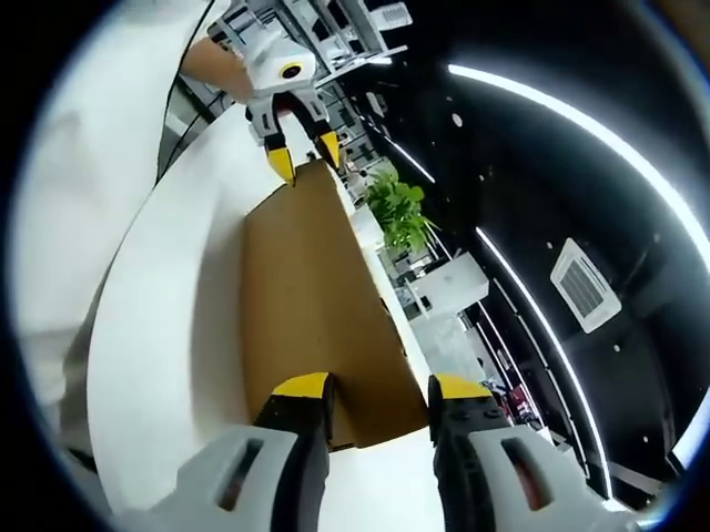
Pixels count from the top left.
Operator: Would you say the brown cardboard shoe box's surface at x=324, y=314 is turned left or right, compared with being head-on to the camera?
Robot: Left.
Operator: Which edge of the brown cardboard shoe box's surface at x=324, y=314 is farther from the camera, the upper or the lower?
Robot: Upper.
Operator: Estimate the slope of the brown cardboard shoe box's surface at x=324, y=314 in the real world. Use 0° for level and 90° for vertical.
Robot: 87 degrees.
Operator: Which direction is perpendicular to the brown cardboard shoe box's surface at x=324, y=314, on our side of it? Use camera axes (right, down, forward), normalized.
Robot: [-0.49, -0.46, -0.74]
